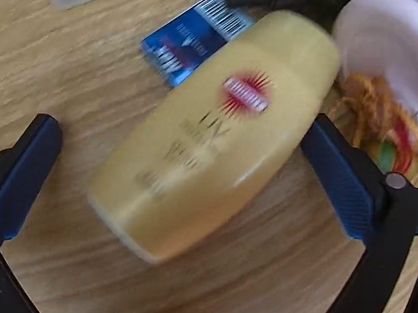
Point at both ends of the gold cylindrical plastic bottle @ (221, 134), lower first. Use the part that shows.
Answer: (116, 234) and (316, 23)
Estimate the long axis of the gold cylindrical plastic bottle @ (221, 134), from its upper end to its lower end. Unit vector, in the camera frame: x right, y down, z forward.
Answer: x=-0.68, y=0.72, z=-0.15
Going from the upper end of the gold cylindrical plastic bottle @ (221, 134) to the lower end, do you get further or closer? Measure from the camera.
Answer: closer
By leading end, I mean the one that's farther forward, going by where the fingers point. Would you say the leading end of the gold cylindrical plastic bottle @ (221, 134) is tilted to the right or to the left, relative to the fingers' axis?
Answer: right
